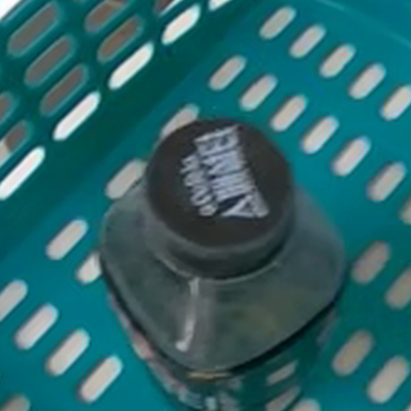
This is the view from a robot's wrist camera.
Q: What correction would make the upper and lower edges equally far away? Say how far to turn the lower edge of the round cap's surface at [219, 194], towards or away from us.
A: turn it away from us by 26 degrees
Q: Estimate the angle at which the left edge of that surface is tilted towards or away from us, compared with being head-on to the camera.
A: away by 2 degrees
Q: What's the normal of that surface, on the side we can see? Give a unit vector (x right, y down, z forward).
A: x=-0.04, y=-0.43, z=-0.90
